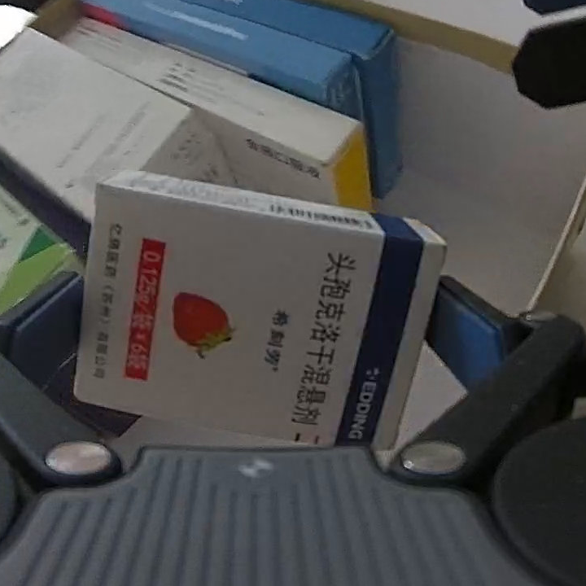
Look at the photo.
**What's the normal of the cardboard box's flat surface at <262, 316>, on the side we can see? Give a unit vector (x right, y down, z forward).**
[0.01, 0.27, -0.96]

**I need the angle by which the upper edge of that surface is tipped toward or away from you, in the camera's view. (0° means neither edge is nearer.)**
Toward by 18°

